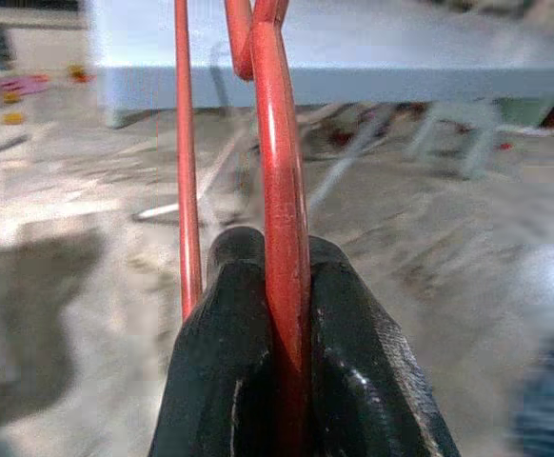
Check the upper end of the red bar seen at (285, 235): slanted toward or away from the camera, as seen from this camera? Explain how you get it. Ends: upper (268, 21); lower (301, 455)
Axis, lower to upper (right, down, forward): [-0.07, -0.95, 0.29]
Result: away from the camera
